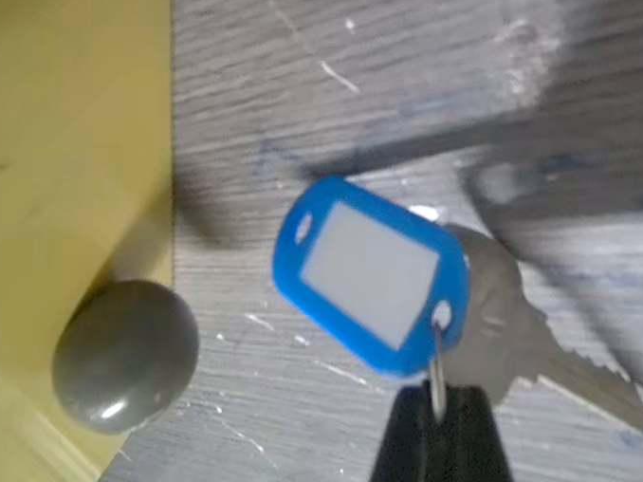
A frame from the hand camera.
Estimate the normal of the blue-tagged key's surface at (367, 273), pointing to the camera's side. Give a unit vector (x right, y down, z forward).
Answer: (-0.57, -0.10, -0.82)
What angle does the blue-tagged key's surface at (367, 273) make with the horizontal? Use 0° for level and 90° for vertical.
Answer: 52 degrees
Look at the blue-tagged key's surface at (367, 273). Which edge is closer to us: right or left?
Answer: right
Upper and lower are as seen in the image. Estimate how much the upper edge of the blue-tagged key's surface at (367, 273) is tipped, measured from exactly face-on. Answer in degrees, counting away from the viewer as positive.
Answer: 3
